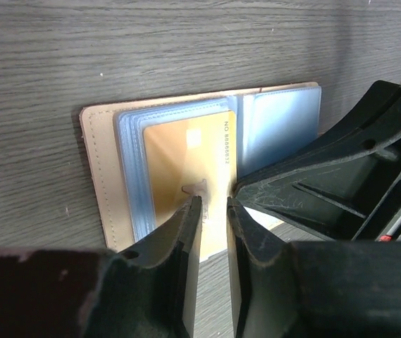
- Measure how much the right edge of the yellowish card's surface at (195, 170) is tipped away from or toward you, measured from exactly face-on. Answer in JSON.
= {"direction": "away", "degrees": 29}
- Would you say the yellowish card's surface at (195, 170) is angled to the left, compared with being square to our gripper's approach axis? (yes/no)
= no
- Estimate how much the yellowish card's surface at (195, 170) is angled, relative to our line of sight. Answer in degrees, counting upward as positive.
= -16
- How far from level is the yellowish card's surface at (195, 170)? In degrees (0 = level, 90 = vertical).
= 3 degrees
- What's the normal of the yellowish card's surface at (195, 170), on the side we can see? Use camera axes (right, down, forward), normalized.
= x=0.49, y=0.25, z=-0.84
